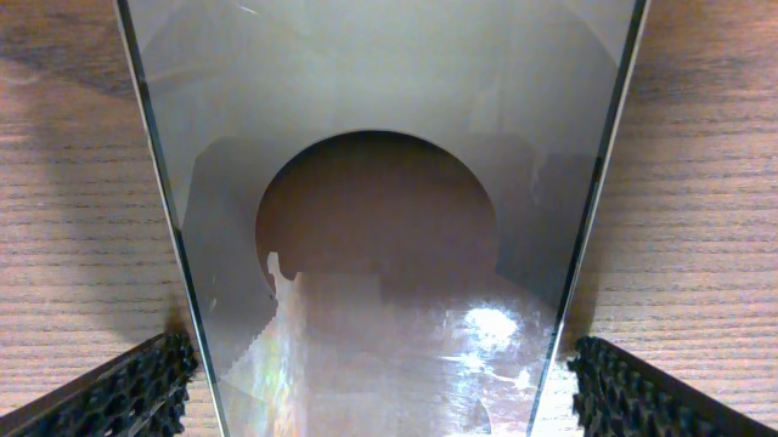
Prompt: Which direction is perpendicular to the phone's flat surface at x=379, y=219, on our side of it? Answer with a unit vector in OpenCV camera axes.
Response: x=0.02, y=0.43, z=-0.90

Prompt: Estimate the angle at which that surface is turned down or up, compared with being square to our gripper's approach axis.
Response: 0 degrees

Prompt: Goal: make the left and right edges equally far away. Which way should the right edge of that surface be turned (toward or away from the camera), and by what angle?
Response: 0 degrees

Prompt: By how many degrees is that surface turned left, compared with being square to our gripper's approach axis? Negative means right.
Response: -2

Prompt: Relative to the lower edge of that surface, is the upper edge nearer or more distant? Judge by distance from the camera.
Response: nearer

